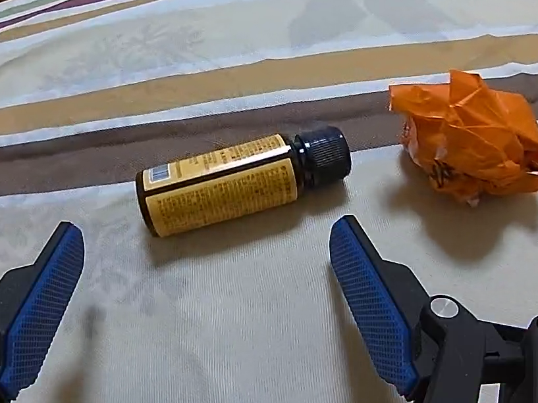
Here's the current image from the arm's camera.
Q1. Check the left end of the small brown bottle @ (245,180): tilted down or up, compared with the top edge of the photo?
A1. Down.

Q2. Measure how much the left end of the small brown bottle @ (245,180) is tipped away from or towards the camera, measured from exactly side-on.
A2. Towards the camera by 6°.

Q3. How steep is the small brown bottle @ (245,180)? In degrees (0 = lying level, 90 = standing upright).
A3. 1°.

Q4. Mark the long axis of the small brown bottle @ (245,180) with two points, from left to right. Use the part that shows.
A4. (140,211) and (348,147)

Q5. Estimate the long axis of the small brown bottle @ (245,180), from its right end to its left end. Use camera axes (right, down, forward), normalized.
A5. (-0.94, 0.30, -0.14)

